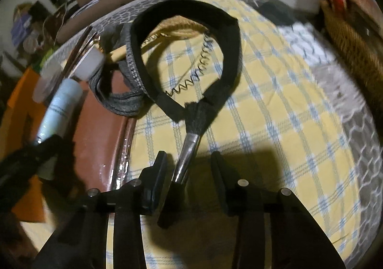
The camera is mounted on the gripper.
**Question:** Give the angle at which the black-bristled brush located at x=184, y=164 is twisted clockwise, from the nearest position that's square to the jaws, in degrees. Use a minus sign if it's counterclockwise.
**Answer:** 19

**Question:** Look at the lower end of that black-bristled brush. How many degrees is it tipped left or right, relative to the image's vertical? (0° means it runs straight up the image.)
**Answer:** left by 17°

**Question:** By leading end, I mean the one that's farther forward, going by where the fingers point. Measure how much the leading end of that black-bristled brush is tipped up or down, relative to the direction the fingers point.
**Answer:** up by 61°

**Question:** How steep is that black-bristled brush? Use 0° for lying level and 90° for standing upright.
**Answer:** 6°

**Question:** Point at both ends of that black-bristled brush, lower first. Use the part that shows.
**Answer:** x=164, y=228 and x=204, y=99

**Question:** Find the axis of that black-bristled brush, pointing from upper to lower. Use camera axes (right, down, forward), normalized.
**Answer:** [-0.28, 0.95, -0.14]

